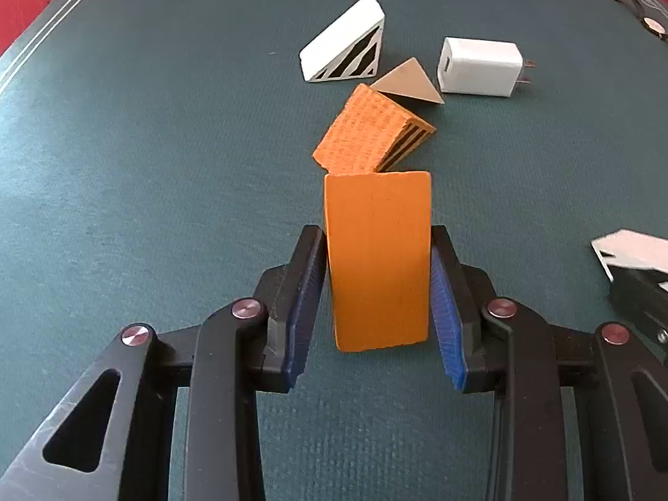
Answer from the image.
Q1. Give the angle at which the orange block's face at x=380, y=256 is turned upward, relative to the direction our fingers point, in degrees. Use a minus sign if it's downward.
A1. 9

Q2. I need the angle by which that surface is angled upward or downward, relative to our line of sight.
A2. 24° downward.

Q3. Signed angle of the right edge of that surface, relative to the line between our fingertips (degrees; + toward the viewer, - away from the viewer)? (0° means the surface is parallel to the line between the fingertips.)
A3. -8

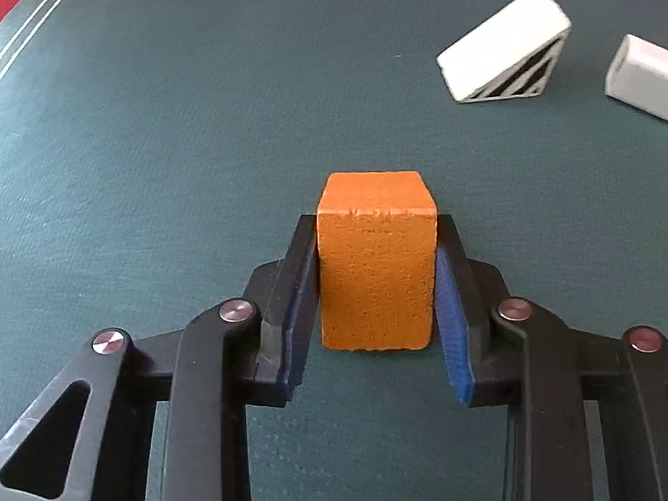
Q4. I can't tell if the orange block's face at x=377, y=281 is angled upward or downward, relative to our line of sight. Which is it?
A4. Downward.

